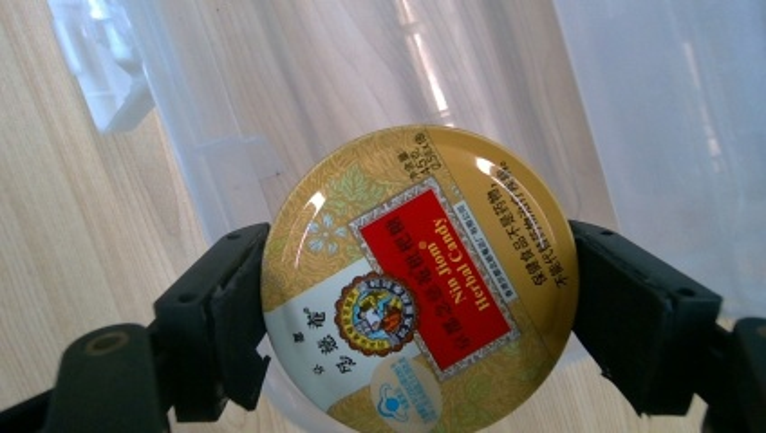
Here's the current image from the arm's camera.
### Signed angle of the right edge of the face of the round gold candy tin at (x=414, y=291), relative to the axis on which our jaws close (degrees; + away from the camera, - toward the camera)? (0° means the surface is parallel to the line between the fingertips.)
1

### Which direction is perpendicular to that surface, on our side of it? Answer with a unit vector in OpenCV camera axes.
x=0.03, y=0.05, z=-1.00

